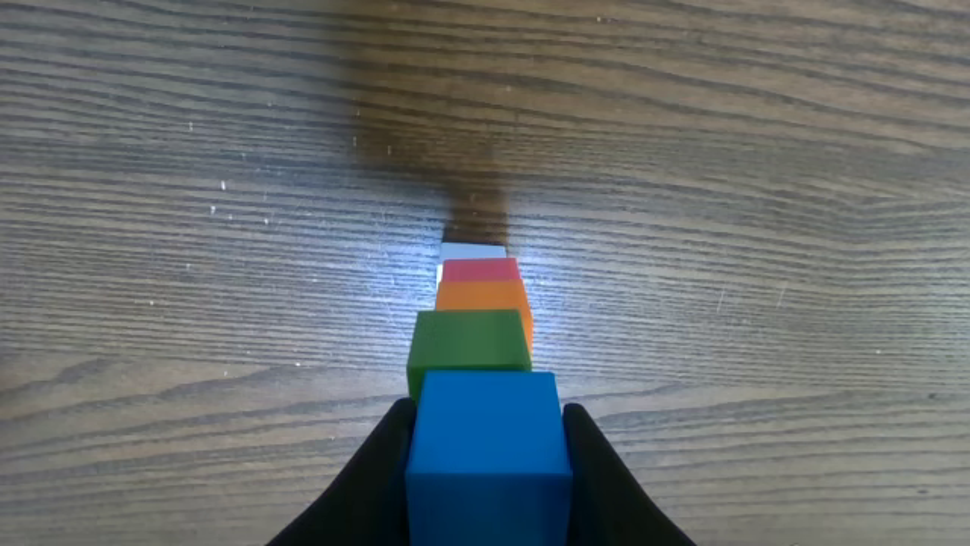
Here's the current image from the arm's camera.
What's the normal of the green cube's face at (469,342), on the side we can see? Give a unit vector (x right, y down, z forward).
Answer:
[-0.03, -0.87, -0.49]
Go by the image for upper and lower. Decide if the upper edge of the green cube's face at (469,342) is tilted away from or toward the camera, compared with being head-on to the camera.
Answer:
Away
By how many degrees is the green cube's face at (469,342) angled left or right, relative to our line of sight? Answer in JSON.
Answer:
{"direction": "left", "degrees": 5}
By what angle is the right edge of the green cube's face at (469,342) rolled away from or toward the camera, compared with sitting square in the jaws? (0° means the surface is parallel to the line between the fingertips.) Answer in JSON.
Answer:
{"direction": "toward", "degrees": 3}
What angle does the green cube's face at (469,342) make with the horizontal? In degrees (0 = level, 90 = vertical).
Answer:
81°
